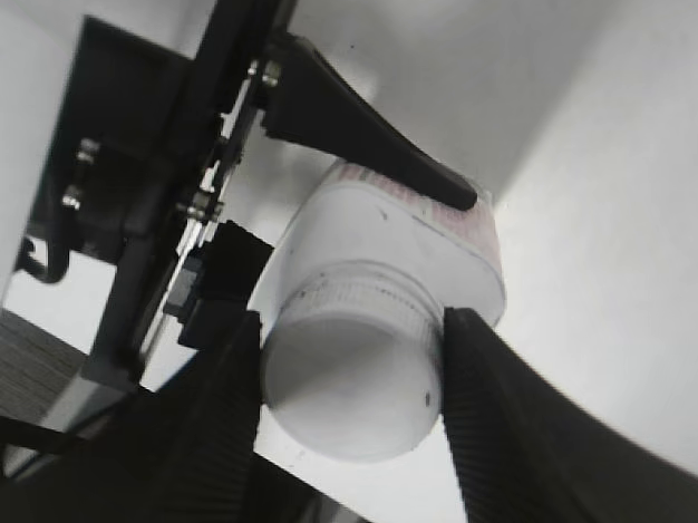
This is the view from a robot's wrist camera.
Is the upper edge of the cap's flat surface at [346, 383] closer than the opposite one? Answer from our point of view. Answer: Yes
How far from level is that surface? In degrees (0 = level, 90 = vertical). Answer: 4°
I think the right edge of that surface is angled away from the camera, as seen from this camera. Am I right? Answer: No
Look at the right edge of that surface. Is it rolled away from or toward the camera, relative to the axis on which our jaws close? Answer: Toward
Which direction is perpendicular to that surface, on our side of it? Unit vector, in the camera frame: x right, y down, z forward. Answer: [-0.18, 0.36, -0.92]
